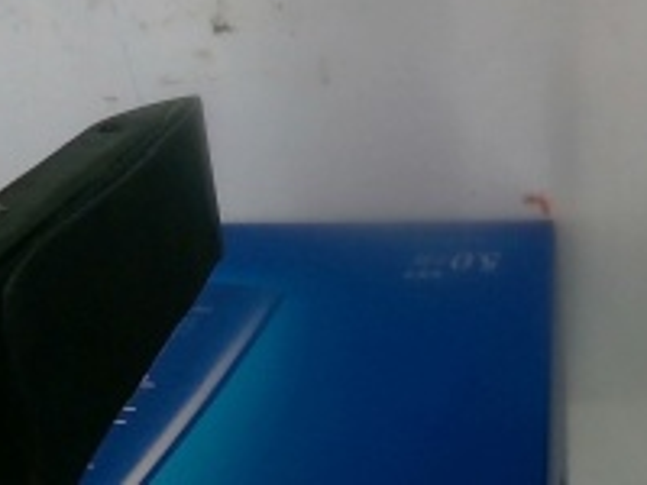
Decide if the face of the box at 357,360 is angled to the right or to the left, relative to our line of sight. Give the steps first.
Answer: Normal (right, down, forward): x=-0.16, y=-0.83, z=-0.54
Result: Left.
